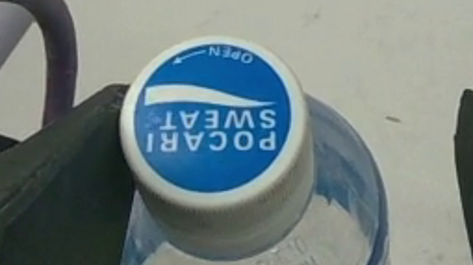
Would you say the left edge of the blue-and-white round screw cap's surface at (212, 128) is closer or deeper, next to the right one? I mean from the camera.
deeper
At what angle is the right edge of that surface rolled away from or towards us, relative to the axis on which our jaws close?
towards by 2 degrees
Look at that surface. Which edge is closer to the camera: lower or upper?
lower
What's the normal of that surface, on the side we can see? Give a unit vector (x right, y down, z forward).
(-0.11, -0.34, -0.93)
